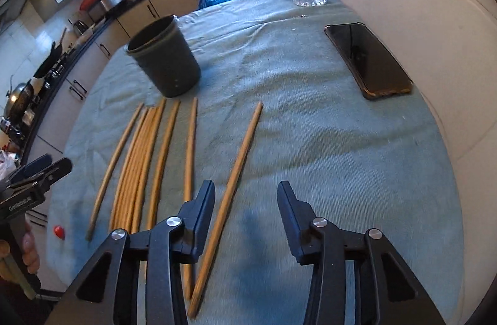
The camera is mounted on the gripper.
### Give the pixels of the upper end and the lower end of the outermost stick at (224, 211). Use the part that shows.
(259, 101) and (188, 318)

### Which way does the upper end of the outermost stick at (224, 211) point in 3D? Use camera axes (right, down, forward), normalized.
[0.28, -0.91, 0.31]

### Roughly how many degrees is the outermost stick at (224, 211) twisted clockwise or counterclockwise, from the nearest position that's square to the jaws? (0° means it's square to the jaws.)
21° clockwise

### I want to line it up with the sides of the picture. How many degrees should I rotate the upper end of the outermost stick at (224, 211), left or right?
turn it 18° left

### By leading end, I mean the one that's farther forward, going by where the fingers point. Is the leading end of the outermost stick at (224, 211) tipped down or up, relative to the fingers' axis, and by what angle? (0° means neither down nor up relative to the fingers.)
49° up

